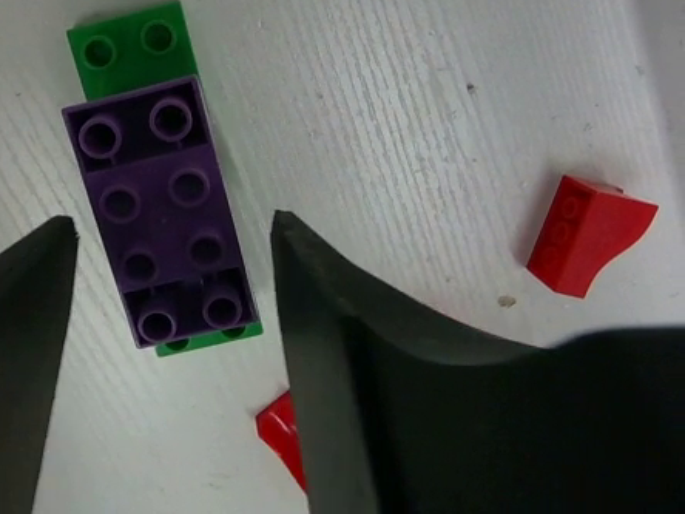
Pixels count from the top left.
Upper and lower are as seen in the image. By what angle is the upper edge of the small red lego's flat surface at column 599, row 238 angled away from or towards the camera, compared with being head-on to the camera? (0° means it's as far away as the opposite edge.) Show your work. Normal (right, down, forward): x=0.20, y=0.42, z=-0.88
Result: Towards by 26 degrees.
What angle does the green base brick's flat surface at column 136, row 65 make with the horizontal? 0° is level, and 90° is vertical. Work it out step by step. Normal (right, down, forward): x=0.18, y=0.32, z=-0.93
Up: x=0.23, y=0.42, z=-0.88
Result: 7 degrees.
